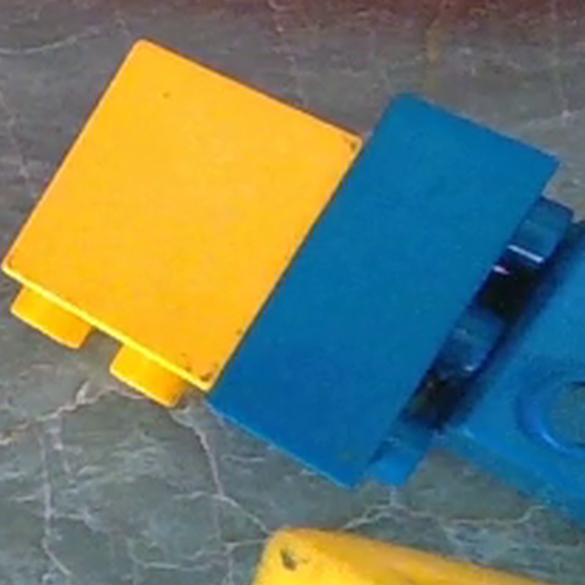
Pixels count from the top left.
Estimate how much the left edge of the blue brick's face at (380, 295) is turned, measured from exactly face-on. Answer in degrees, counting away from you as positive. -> -7
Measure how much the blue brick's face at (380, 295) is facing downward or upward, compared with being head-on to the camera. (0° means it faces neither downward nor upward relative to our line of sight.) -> 6 degrees up
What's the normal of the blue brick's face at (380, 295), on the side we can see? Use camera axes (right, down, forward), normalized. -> (0.06, -0.10, -0.99)
